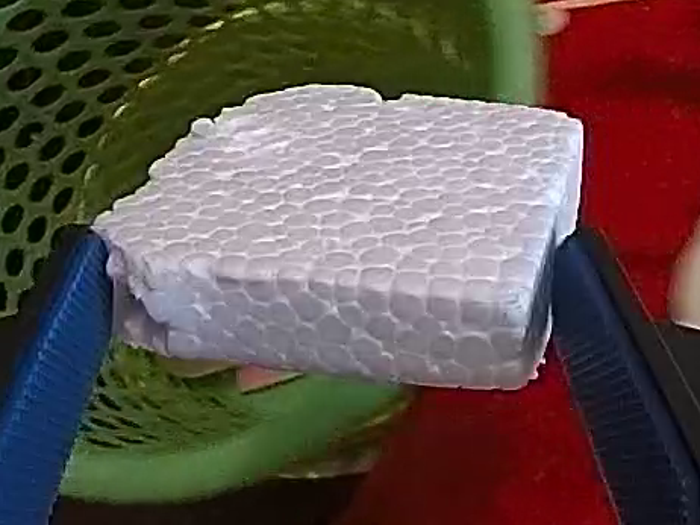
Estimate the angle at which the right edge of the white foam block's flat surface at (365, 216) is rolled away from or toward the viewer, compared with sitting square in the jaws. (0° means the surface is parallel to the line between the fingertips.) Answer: 4 degrees toward the viewer
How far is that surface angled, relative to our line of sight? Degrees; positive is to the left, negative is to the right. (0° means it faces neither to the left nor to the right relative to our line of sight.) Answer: 6
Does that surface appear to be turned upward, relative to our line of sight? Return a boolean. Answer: true
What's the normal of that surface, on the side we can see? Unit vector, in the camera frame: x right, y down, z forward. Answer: [-0.06, -0.80, -0.60]
